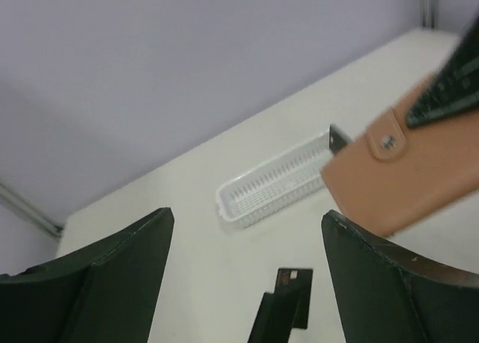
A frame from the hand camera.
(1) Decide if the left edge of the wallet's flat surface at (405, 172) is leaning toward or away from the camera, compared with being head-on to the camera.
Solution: Away
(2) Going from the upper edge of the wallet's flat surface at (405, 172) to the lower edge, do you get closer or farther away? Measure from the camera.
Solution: Closer
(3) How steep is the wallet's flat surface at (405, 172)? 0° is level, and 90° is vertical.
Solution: 26°
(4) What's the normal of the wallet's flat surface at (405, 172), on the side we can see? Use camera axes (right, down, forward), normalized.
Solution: x=-0.69, y=-0.35, z=-0.63
